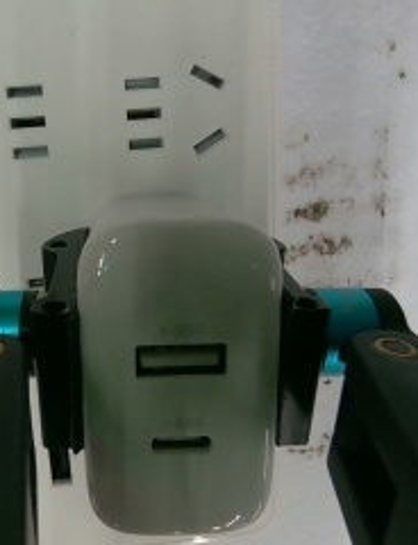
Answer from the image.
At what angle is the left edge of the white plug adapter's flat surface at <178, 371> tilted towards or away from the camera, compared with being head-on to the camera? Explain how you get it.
Normal (right, down, forward): (0.18, 0.14, -0.97)
Result: towards by 7°
